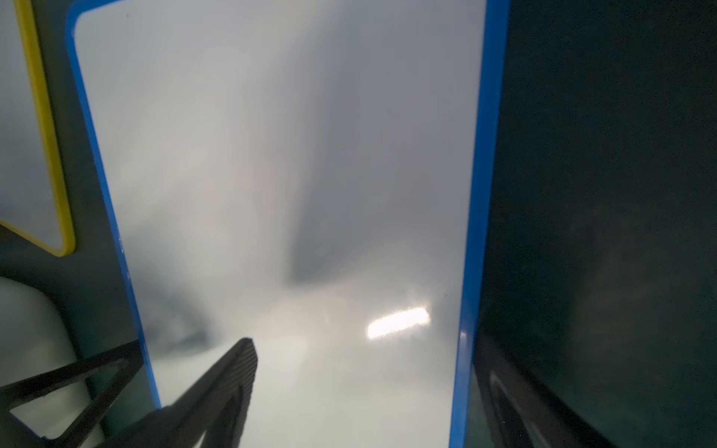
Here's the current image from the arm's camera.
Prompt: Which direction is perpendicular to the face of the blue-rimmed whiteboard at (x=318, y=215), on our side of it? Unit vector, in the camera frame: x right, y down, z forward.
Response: [-0.31, 0.28, -0.91]

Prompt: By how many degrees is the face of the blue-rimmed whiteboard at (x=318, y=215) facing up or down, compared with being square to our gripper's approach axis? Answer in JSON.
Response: {"direction": "up", "degrees": 12}

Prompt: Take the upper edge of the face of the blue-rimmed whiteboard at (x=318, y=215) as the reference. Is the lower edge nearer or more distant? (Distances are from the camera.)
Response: More distant.

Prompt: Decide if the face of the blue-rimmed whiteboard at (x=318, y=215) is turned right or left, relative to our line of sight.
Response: Left.

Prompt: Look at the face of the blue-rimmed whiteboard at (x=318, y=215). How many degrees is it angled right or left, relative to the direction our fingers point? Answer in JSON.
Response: {"direction": "left", "degrees": 18}

